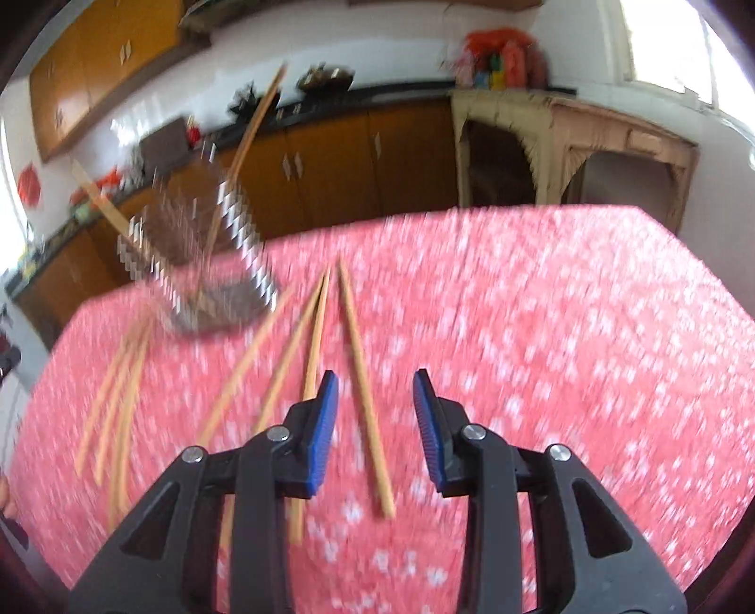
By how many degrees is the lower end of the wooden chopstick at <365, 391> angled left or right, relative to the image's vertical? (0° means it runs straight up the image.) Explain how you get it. Ends: lower <392, 518>; upper <341, 260>
Result: right by 11 deg
